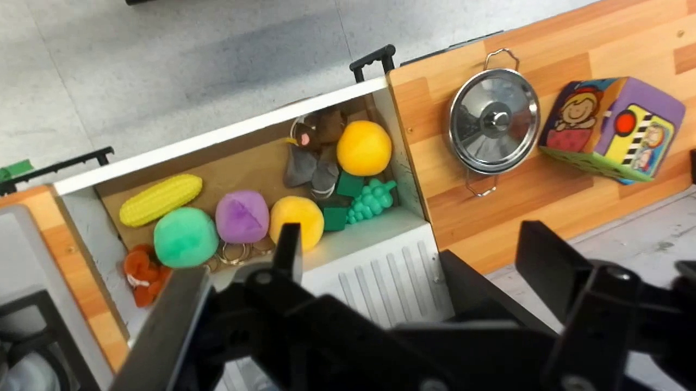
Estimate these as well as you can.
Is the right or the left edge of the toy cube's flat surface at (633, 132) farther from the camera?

Right.

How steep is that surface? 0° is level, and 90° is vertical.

2°.

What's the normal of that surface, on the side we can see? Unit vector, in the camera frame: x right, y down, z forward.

x=0.20, y=0.18, z=-0.96

